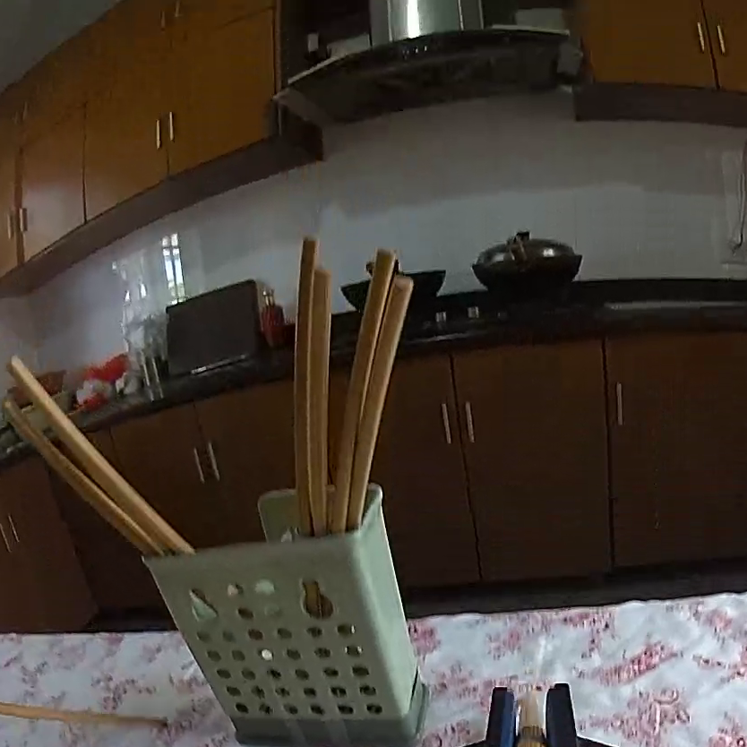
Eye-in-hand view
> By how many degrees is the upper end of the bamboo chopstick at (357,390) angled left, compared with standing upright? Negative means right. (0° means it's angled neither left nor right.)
-19
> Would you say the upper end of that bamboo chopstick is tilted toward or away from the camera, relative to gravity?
Toward the camera.
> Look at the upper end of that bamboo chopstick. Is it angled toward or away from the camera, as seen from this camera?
Toward the camera.
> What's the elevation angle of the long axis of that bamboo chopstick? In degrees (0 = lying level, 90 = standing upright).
63 deg.
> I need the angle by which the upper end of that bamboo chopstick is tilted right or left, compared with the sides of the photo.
Right by 11 deg.
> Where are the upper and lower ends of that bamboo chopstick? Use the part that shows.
(389,250) and (335,532)
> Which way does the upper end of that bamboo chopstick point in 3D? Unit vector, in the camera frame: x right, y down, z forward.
x=0.17, y=-0.89, z=-0.43
